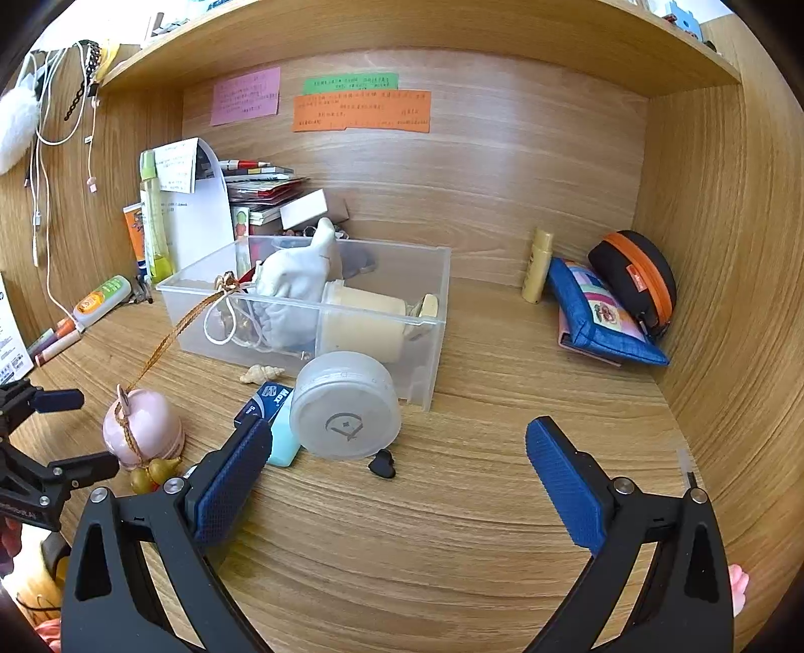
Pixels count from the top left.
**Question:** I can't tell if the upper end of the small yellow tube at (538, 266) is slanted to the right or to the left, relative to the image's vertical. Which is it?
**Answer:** to the right

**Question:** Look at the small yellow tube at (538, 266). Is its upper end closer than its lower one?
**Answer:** yes

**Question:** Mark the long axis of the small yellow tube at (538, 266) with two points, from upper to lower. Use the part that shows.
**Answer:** (545, 229) and (529, 303)

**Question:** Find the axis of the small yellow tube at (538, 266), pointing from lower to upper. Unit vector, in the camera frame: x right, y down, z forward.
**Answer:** [0.04, -0.86, -0.51]

